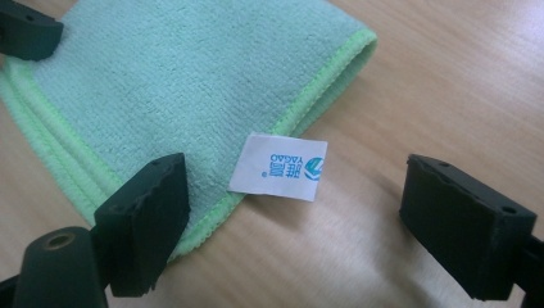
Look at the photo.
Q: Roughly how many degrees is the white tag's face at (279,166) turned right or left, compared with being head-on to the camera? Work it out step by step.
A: Normal (right, down, forward): x=-0.19, y=-0.17, z=-0.97
Result: Left by 10 deg.
